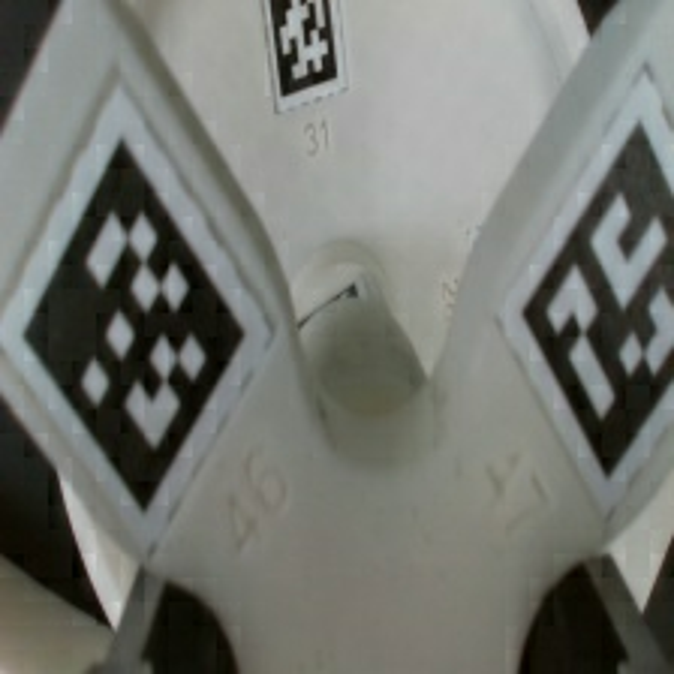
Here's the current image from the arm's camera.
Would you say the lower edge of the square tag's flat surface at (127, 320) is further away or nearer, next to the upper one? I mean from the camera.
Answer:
further away
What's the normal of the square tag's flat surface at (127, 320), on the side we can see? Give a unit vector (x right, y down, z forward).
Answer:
x=0.10, y=0.37, z=-0.92
